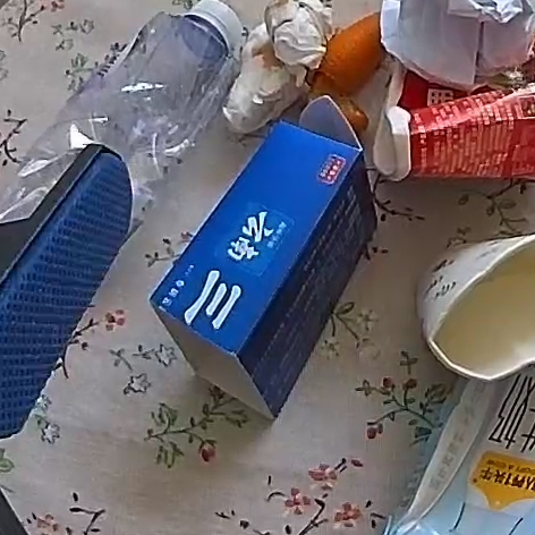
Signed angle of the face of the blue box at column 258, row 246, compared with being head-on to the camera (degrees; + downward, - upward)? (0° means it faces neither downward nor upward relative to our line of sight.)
-29

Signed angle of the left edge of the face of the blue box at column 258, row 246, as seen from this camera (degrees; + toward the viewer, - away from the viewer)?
-7

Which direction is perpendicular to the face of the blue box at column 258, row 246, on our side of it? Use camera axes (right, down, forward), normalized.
(-0.10, -0.46, -0.88)

